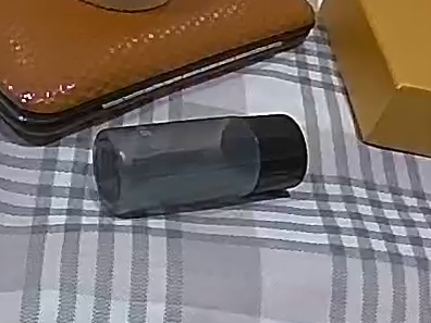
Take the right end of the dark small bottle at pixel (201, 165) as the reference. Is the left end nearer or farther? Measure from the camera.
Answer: nearer
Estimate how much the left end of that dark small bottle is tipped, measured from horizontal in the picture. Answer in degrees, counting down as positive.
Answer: 6
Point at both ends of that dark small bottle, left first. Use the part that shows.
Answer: (93, 179) and (308, 154)
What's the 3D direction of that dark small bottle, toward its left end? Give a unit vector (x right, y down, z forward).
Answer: x=-0.90, y=0.11, z=-0.42
